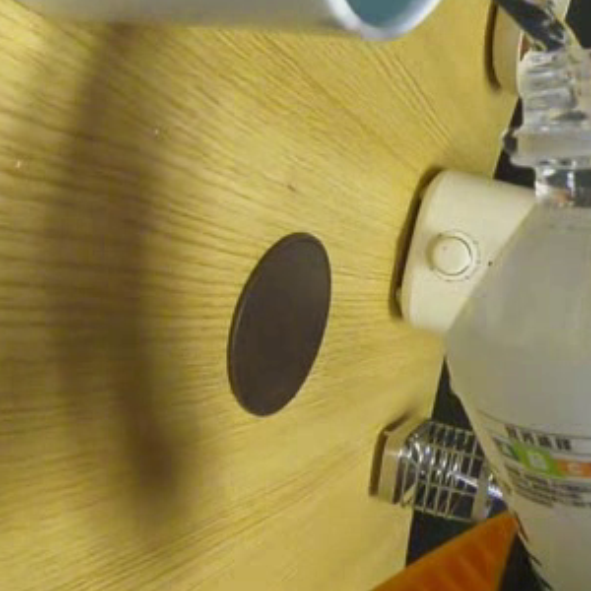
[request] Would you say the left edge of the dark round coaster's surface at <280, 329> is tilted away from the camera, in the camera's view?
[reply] no
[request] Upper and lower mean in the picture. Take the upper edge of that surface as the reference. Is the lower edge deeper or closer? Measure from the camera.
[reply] deeper
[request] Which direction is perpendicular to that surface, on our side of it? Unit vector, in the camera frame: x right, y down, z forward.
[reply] x=0.84, y=0.22, z=-0.50
